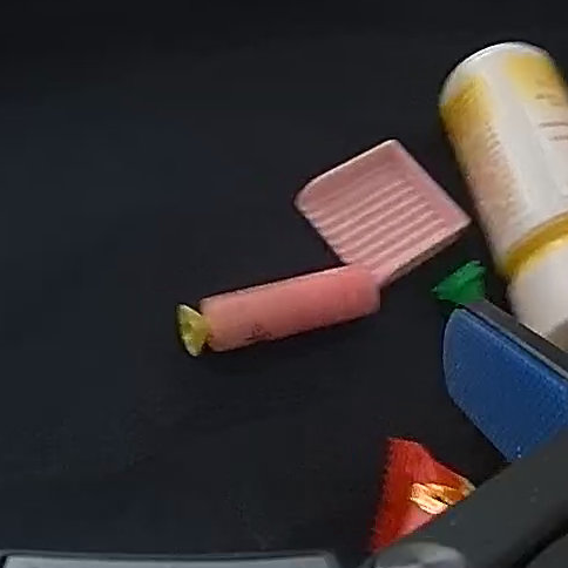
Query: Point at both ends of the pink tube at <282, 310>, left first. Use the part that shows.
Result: <182, 332> and <382, 287>
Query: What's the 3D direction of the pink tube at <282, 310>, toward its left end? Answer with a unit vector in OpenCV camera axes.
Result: [-0.90, 0.19, -0.39]
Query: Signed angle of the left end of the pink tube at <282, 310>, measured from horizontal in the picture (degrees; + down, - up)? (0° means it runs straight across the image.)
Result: 13
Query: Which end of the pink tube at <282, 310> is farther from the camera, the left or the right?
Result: right
